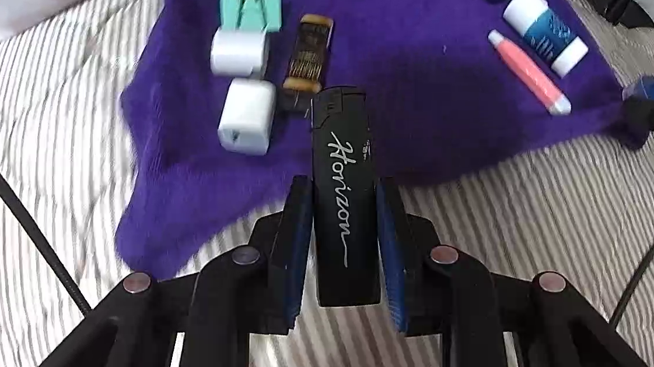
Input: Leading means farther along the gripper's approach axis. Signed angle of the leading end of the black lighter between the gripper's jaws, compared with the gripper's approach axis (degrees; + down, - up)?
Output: -51
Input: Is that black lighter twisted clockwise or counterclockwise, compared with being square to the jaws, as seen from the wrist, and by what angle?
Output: 3 degrees counterclockwise
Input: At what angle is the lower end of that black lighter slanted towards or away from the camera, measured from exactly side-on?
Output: 8 degrees towards
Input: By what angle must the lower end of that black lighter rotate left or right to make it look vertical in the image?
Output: turn it 3 degrees left
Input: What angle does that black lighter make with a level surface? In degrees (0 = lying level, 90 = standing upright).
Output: 7 degrees
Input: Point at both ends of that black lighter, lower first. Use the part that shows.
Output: [350, 305] and [341, 86]
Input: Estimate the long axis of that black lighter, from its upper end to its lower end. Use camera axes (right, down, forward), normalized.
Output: x=0.03, y=0.99, z=-0.16
